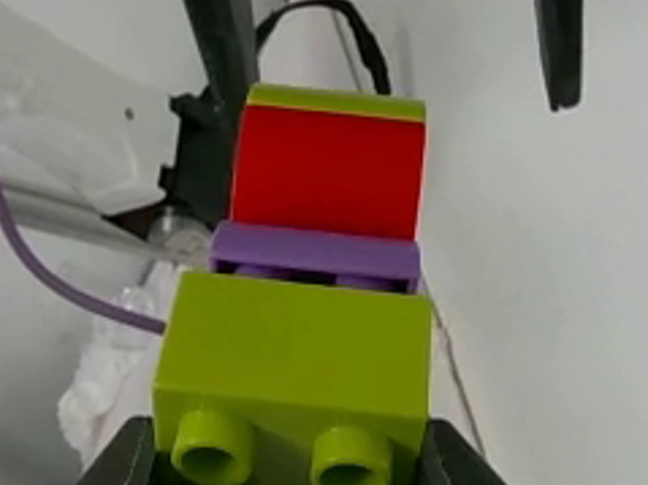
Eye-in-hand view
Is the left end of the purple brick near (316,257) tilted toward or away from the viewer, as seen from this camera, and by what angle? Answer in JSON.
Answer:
{"direction": "away", "degrees": 7}
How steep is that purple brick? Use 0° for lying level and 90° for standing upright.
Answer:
58°.
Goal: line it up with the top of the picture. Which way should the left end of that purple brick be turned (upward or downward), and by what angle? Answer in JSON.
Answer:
{"turn": "down", "degrees": 7}
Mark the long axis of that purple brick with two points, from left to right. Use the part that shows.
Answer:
(212,245) and (420,269)
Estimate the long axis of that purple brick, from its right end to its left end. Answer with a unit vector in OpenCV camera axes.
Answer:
(-0.99, -0.11, 0.12)
